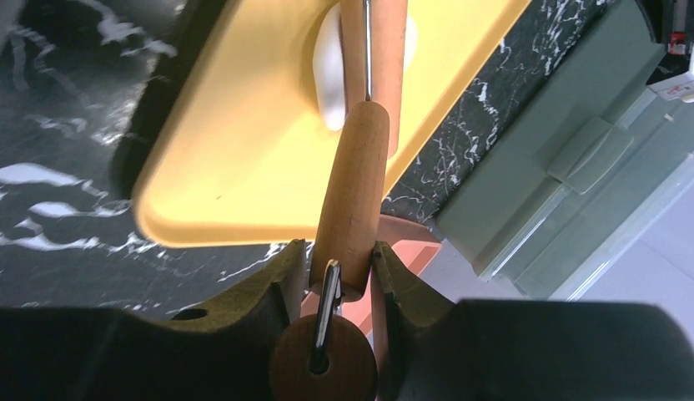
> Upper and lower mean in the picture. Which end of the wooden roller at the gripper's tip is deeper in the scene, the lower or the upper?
upper
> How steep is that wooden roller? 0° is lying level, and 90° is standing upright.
41°
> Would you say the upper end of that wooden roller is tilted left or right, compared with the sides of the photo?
right
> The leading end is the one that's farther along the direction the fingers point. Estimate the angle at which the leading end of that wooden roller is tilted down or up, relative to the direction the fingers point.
10° up
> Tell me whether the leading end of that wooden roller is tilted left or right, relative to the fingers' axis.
right
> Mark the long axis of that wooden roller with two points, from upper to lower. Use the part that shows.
(x=371, y=101) and (x=335, y=299)
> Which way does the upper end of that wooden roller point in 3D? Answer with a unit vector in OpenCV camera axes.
[0.16, -0.85, 0.50]
